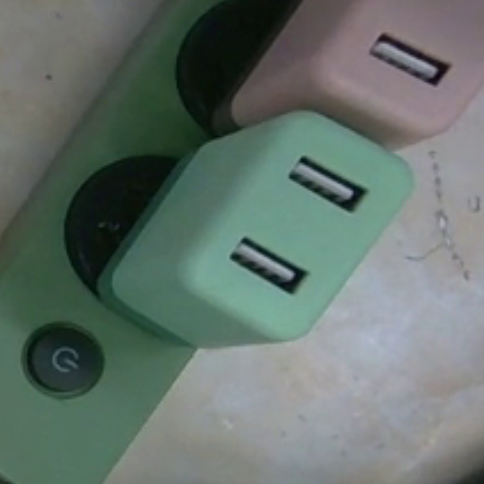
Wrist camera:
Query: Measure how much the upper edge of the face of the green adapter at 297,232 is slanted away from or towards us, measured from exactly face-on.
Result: 7 degrees away
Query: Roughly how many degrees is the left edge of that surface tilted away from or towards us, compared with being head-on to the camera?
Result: 27 degrees towards
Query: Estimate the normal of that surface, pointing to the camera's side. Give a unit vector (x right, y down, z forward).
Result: x=0.42, y=-0.10, z=-0.90
